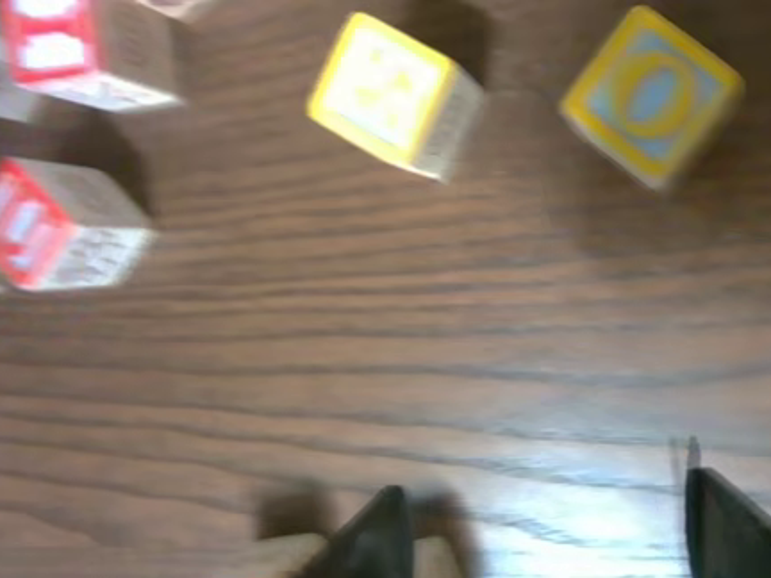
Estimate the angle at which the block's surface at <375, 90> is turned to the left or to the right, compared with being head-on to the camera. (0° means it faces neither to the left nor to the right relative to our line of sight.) 28° left.
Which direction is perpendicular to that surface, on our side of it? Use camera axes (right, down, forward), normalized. [-0.46, 0.06, -0.89]
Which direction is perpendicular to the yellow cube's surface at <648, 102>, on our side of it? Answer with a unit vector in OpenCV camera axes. [-0.45, 0.08, -0.89]
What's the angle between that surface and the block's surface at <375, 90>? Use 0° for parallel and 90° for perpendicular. 1°.
